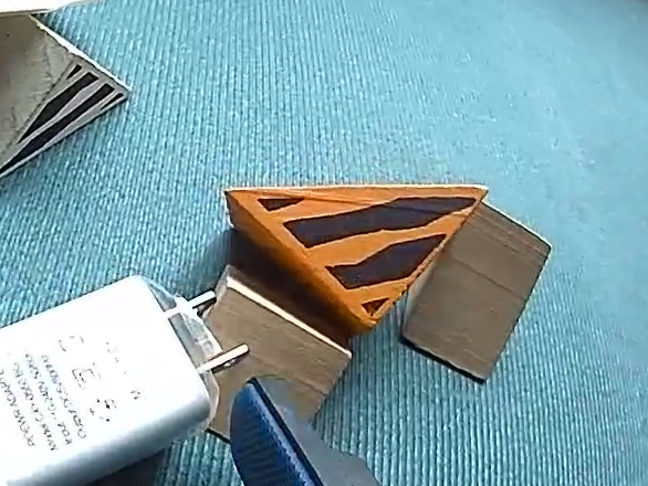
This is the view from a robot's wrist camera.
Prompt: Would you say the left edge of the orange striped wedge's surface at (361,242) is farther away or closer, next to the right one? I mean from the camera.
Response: Closer

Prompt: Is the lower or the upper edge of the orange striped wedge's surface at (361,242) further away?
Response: Upper

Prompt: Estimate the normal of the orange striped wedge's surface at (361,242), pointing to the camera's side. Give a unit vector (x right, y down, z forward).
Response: x=0.12, y=-0.23, z=-0.97

